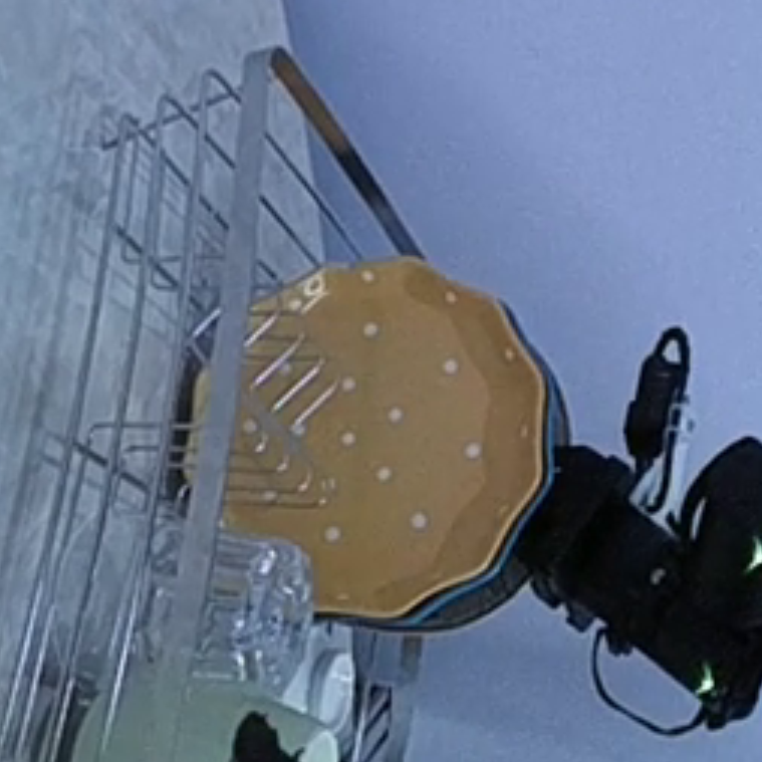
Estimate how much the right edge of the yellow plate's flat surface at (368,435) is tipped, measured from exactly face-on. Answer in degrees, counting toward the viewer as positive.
0
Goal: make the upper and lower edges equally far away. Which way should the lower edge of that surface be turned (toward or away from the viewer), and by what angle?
turn it 18° away from the viewer
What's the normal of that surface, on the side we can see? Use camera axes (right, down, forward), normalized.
x=0.01, y=-0.36, z=-0.93
